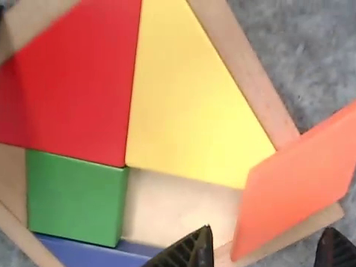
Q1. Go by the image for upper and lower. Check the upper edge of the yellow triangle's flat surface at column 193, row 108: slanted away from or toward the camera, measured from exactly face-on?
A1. toward

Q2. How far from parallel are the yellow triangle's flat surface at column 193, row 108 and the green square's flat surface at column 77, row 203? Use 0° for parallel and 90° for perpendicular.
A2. 1 degree

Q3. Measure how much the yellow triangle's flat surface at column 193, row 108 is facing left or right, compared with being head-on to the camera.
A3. left by 8 degrees

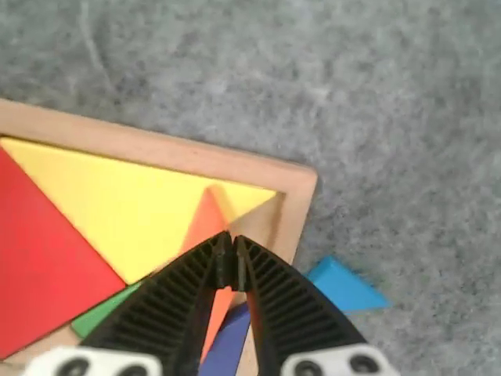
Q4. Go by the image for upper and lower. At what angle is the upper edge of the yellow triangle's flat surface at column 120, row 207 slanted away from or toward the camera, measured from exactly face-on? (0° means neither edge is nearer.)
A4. toward by 20 degrees

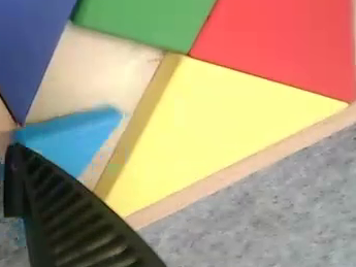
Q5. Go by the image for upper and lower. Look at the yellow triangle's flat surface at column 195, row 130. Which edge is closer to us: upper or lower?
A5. upper

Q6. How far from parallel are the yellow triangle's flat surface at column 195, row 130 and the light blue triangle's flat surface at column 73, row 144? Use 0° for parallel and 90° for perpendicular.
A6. 5 degrees

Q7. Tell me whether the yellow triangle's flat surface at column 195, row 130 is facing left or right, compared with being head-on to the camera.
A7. right

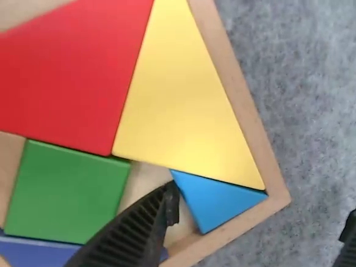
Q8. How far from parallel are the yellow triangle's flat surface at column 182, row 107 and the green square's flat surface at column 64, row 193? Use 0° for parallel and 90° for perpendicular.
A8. 1 degree

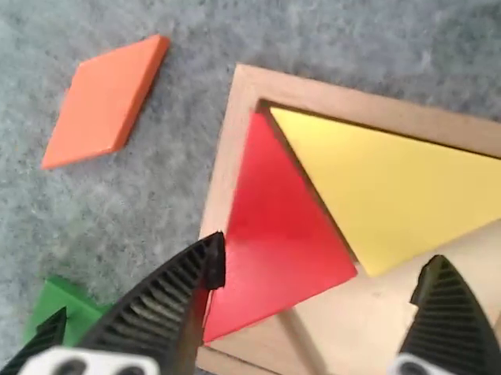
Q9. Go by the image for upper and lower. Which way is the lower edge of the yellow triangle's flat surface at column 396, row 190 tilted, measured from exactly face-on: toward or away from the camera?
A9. away

